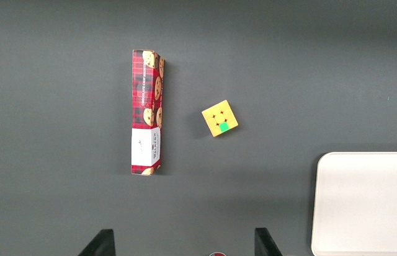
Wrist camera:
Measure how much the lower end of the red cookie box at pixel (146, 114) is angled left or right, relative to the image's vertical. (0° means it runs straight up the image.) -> 1° left
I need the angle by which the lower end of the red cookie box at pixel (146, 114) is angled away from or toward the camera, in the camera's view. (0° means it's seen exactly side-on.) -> 1° away
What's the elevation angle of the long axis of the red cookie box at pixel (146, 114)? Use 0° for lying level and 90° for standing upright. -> 0°
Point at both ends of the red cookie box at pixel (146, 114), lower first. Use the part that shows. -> (145, 175) and (146, 50)
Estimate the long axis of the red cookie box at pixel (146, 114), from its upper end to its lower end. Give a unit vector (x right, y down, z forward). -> [-0.04, 1.00, 0.06]
